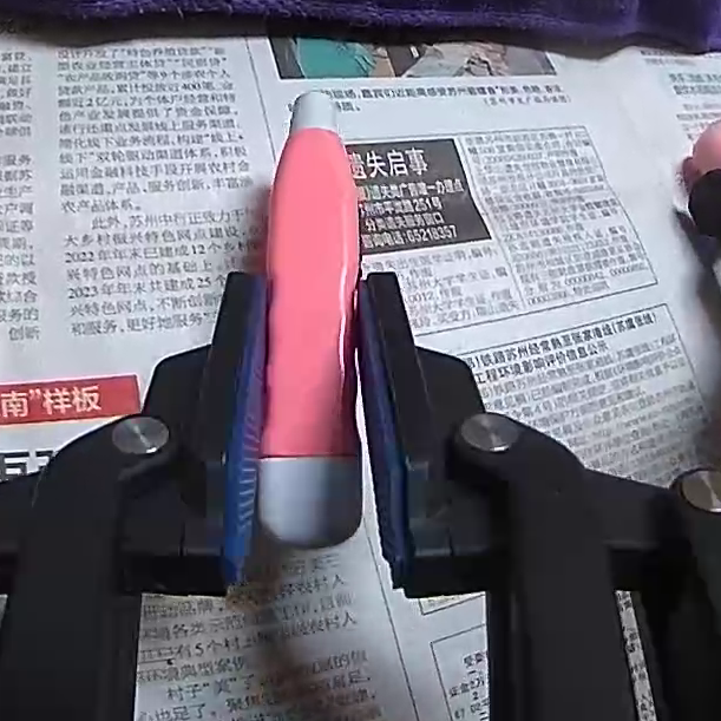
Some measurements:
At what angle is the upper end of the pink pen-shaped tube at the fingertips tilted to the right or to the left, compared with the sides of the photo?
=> 0 degrees
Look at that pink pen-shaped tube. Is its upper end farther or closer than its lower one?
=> Farther
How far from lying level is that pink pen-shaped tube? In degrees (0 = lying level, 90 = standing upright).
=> 2 degrees
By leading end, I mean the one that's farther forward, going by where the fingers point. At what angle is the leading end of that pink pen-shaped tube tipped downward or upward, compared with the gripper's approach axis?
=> Up by 38 degrees
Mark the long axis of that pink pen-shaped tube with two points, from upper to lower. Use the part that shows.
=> column 310, row 91 and column 310, row 547
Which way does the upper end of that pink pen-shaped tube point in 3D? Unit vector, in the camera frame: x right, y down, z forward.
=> (-0.03, -0.96, 0.29)
